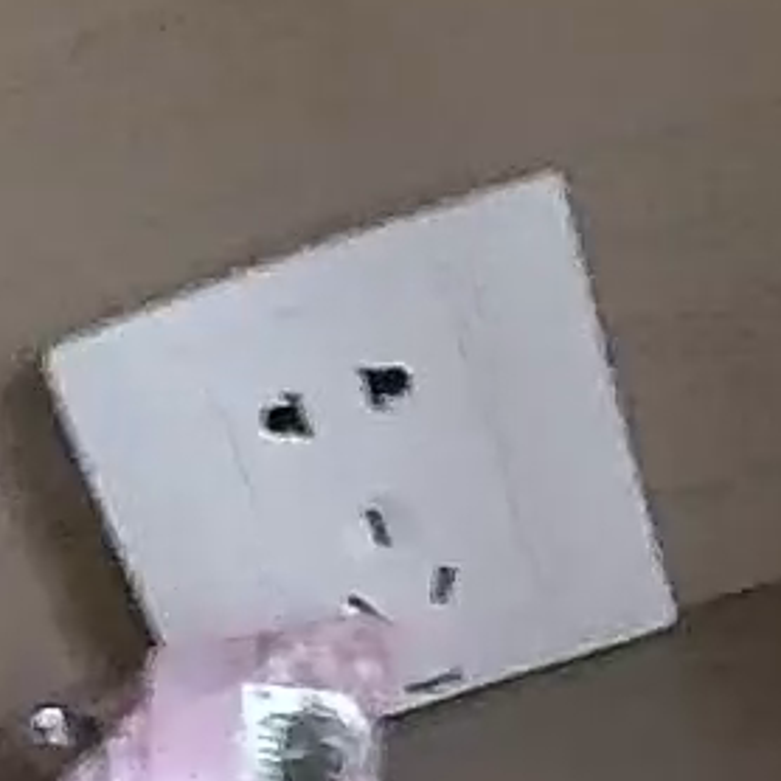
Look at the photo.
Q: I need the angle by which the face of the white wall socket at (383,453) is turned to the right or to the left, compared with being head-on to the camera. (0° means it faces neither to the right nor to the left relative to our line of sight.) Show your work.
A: Normal (right, down, forward): [-0.05, 0.30, -0.95]
Result: To the left by 3°
